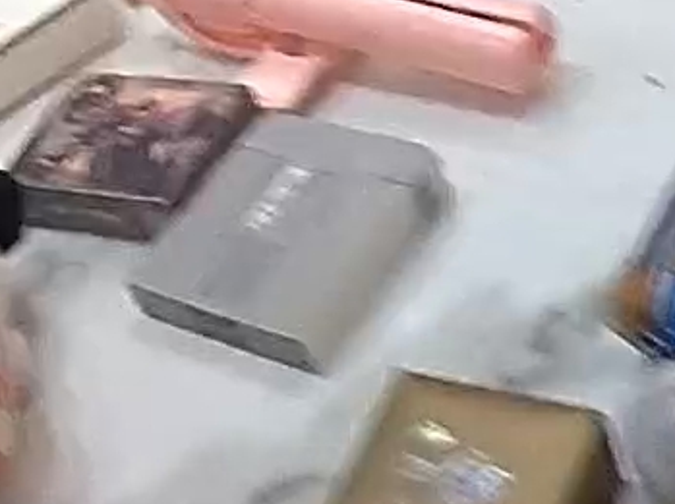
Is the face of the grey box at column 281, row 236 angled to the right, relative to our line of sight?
no

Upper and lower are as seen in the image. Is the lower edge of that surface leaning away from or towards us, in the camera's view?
towards

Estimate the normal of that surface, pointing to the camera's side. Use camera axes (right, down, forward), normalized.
[-0.35, -0.66, -0.66]

